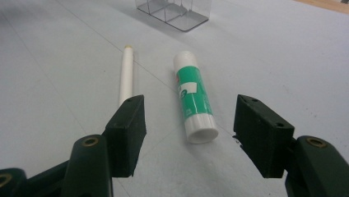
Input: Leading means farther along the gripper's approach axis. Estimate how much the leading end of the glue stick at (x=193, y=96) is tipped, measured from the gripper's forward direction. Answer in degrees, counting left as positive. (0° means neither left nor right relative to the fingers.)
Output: 7
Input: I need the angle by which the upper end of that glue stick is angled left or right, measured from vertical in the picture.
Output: 12 degrees left
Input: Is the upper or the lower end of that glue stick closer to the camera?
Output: Lower
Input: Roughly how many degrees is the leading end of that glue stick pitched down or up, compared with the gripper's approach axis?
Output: 34 degrees up
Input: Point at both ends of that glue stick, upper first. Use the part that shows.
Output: (x=183, y=51) and (x=202, y=143)
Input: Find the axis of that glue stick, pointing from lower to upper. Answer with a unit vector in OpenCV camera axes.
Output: [-0.10, -0.78, 0.62]
